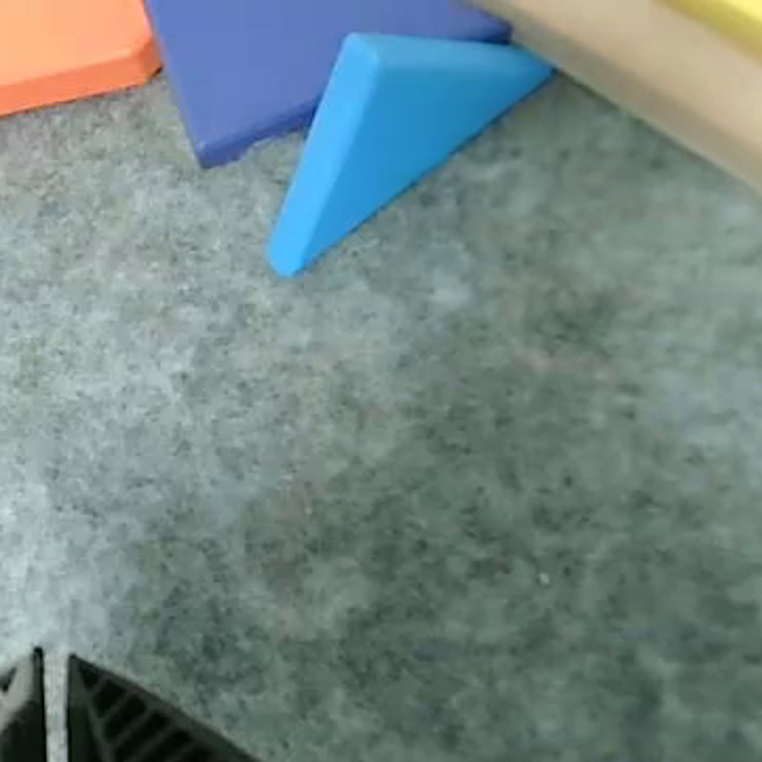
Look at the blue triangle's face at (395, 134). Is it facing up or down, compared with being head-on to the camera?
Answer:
down
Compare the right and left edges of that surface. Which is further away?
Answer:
right
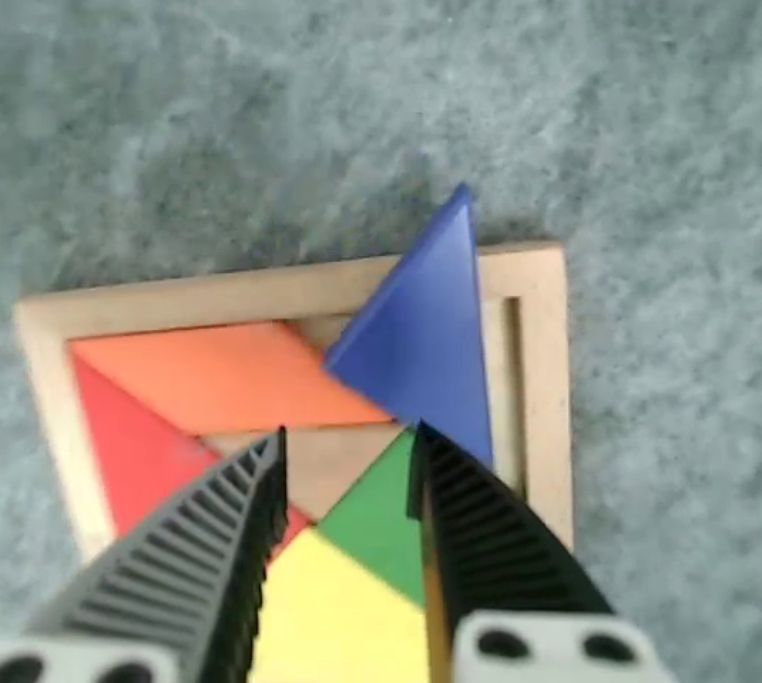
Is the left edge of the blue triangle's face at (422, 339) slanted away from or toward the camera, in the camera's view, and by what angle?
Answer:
4 deg toward
